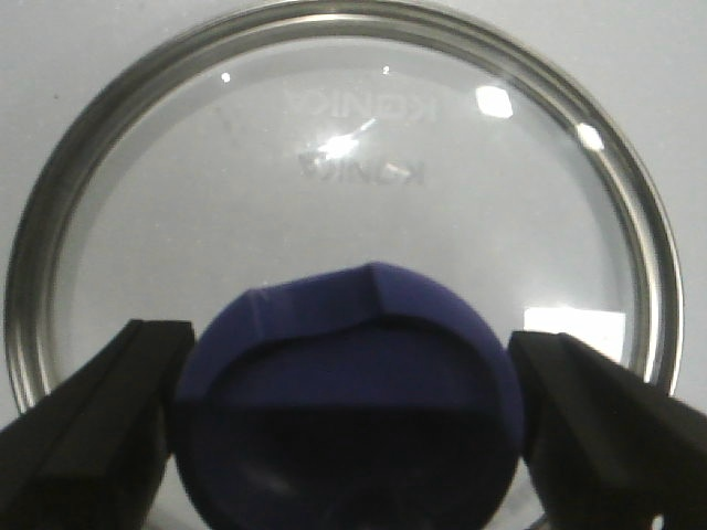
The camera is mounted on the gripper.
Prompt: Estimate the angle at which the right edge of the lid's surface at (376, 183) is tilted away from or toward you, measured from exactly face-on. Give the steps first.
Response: Normal (right, down, forward): x=0.02, y=0.16, z=-0.99
Result: Away by 4°

